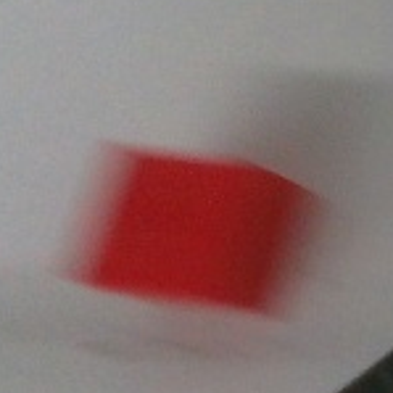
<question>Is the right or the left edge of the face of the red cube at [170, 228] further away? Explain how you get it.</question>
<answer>Normal (right, down, forward): x=-0.34, y=-0.08, z=-0.94
Result: Left</answer>
